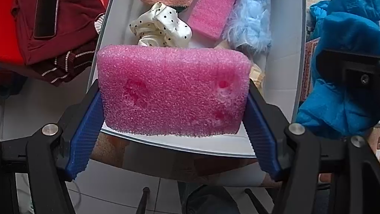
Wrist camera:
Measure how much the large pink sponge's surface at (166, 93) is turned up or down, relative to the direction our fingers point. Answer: 7 degrees up.
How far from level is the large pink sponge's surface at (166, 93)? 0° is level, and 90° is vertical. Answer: 22 degrees.
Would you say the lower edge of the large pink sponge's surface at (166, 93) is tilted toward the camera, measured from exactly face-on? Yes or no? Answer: No.
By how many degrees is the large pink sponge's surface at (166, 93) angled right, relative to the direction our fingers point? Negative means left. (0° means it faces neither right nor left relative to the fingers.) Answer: -1
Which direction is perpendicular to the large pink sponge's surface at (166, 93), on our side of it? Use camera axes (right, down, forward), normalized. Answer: x=0.06, y=0.48, z=-0.88
